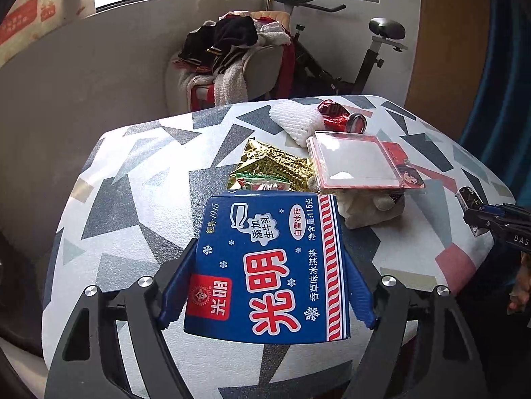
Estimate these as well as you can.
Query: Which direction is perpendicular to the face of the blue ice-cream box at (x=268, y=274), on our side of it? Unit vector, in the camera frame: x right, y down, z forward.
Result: (-0.06, -0.57, -0.82)
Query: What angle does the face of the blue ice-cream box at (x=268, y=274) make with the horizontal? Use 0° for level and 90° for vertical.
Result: 8 deg
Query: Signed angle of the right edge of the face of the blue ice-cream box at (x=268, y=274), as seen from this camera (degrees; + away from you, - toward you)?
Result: -3
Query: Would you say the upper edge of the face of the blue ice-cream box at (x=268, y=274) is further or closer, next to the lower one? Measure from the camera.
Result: Further
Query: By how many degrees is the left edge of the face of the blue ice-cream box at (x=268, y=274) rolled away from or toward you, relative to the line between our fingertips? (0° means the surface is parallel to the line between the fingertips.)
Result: 4 deg away
